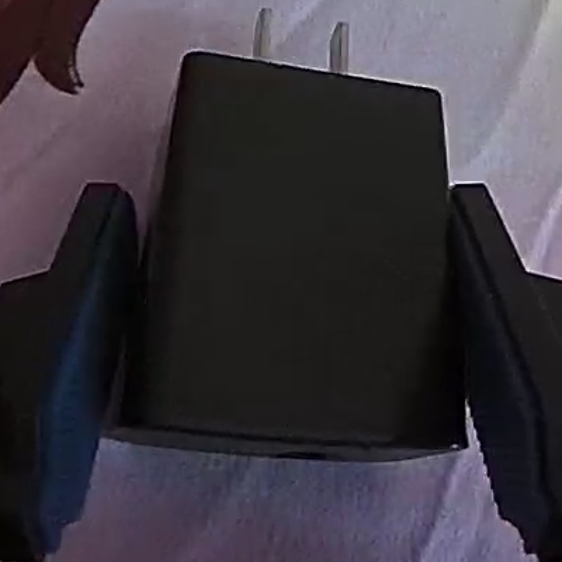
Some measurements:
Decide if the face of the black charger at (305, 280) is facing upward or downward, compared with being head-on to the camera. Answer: upward
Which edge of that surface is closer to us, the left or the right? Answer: the left edge
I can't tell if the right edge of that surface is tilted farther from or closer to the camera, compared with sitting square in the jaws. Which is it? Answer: farther from the camera
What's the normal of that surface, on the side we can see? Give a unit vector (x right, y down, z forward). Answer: [0.20, -0.22, -0.96]
